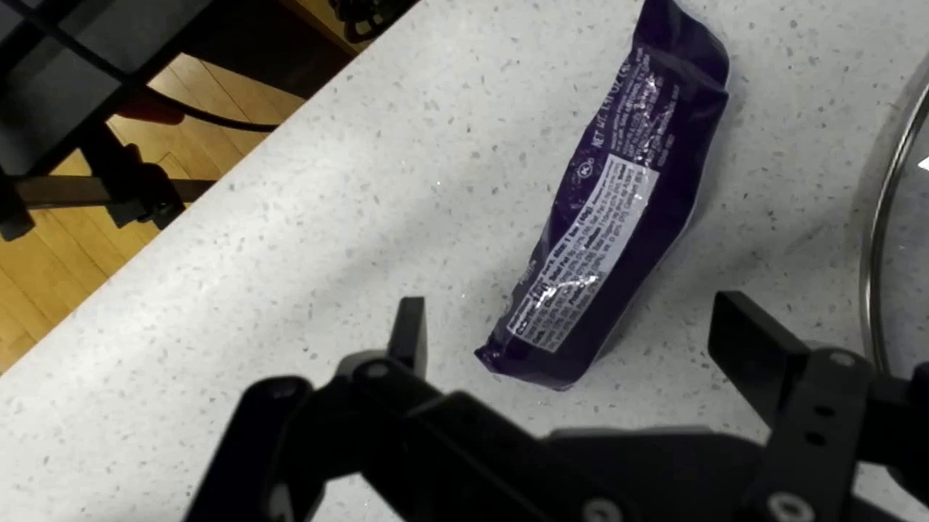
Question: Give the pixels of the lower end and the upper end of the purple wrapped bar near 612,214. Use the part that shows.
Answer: 529,391 and 707,11

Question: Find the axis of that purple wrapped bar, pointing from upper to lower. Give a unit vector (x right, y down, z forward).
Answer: [-0.38, 0.91, 0.18]

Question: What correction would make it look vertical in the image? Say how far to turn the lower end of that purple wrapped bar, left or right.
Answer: turn it 25 degrees right

